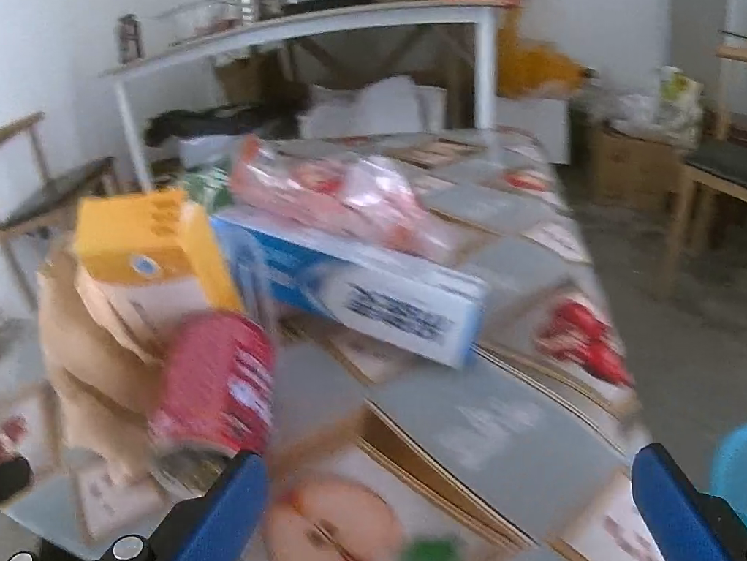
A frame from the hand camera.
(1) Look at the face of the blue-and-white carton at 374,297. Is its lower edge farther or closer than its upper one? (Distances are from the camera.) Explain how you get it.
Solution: Normal (right, down, forward): x=-0.43, y=0.31, z=-0.85
Result: Farther.
